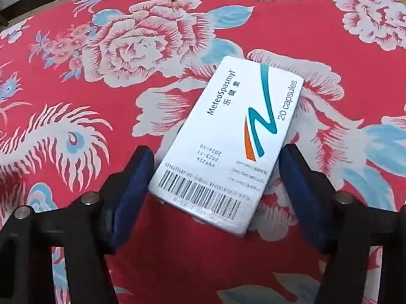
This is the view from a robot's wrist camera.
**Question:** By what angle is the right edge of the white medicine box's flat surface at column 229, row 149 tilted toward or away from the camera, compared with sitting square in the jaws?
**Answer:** 5° toward

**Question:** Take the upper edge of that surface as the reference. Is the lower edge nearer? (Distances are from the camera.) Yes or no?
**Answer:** Yes

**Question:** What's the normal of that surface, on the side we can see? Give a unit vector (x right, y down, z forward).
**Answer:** [-0.13, -0.34, -0.93]

